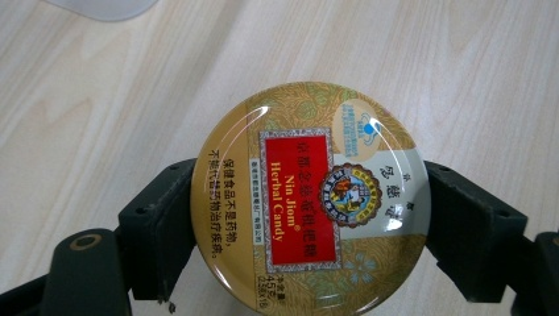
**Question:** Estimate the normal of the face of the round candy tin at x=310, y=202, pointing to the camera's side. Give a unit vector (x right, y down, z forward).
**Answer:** (-0.01, -0.08, -1.00)

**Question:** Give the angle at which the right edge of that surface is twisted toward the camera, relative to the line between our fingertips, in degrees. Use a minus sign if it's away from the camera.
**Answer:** 0

